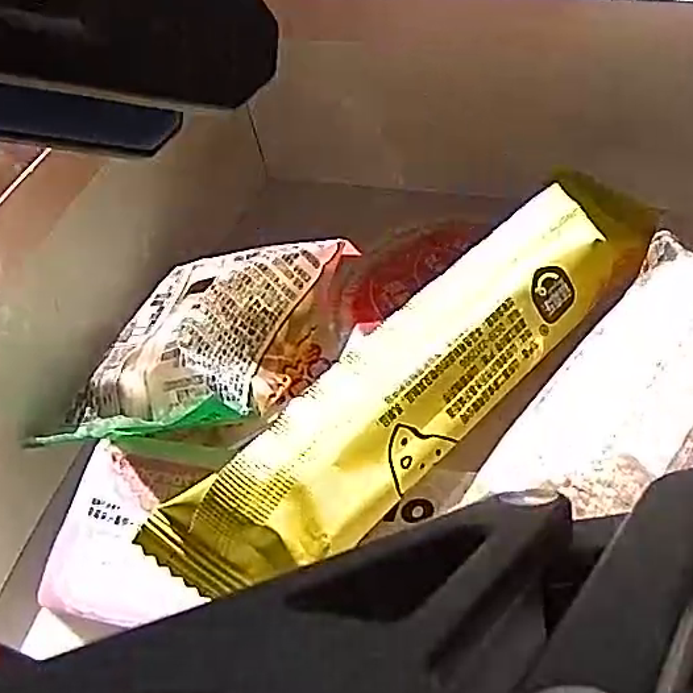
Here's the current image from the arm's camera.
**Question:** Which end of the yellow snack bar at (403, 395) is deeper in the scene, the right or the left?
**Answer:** right

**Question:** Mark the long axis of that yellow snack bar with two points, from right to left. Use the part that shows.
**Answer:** (635, 192) and (184, 602)

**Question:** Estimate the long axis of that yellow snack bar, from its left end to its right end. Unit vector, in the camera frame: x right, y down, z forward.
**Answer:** x=0.68, y=-0.53, z=0.51

